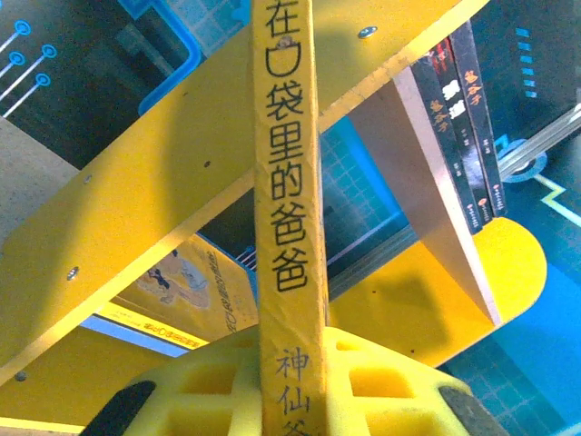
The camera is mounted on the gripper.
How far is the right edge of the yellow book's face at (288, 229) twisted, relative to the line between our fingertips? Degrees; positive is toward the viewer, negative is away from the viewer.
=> 1
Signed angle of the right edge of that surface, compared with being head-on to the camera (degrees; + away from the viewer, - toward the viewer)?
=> -3
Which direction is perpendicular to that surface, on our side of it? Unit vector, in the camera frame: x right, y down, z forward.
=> x=-0.04, y=-0.02, z=-1.00
